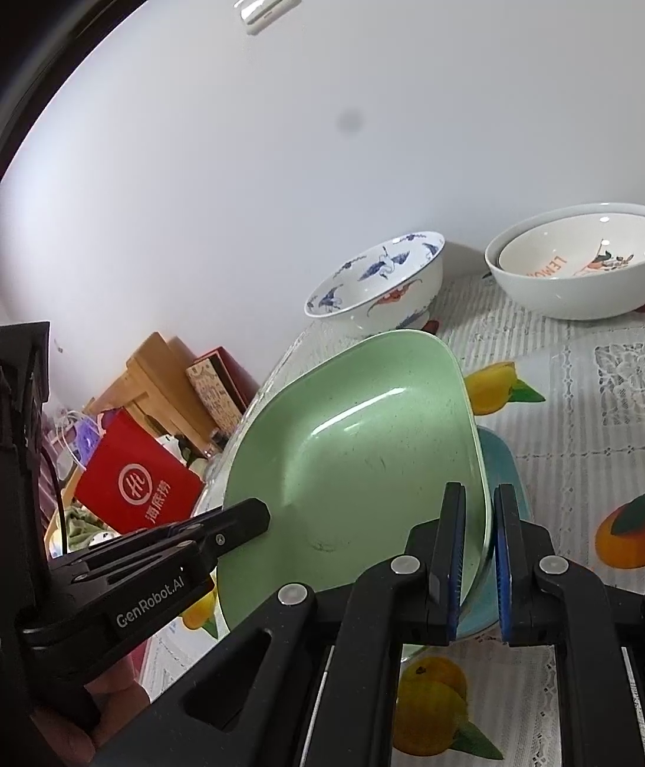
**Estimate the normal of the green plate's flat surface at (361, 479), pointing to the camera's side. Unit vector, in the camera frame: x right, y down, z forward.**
x=-0.64, y=-0.54, z=-0.55

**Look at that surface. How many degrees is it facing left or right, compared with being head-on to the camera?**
left by 40 deg

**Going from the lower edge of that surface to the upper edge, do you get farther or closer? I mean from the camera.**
farther

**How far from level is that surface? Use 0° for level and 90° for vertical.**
12 deg

